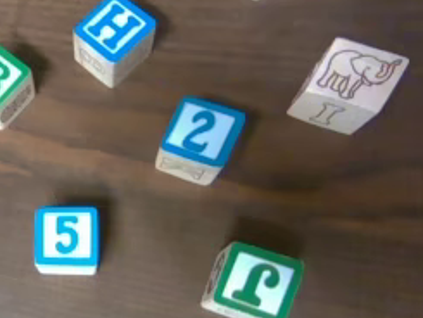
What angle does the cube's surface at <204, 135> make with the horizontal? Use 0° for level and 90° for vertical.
0 degrees

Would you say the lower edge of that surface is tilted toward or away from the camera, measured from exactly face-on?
Toward

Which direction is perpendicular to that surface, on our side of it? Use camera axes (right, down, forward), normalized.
x=0.17, y=-0.31, z=-0.93

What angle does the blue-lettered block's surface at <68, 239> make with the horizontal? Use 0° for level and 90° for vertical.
1 degree

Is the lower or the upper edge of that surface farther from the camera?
Upper

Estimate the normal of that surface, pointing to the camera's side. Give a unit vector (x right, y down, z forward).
x=0.15, y=-0.31, z=-0.94

